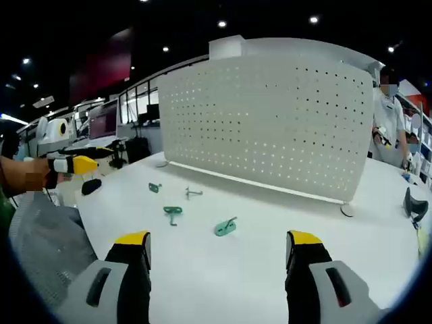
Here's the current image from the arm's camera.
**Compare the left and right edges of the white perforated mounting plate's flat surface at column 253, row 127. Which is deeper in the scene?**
left

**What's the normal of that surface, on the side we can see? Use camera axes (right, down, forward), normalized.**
[-0.52, 0.33, -0.79]

